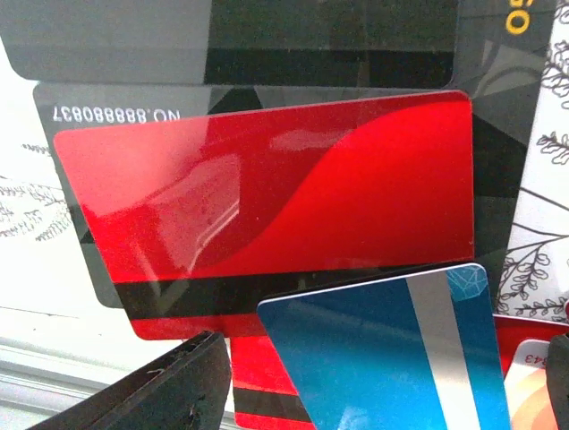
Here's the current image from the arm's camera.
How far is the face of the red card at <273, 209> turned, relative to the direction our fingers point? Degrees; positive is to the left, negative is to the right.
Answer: 2
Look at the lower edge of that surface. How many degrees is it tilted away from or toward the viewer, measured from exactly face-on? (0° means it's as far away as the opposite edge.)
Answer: 23° away from the viewer.
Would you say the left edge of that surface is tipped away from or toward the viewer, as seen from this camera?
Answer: Away from the viewer.
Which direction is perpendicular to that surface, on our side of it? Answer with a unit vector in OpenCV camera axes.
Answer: x=-0.27, y=0.39, z=-0.88
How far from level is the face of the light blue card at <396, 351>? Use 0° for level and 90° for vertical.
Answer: 2°.
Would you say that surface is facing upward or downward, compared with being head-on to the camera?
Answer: Downward.
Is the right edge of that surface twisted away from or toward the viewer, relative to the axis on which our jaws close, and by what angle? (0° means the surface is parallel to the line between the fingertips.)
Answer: 2° toward the viewer.
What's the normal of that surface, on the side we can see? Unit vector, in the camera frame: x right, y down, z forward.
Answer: x=-0.27, y=0.41, z=-0.87
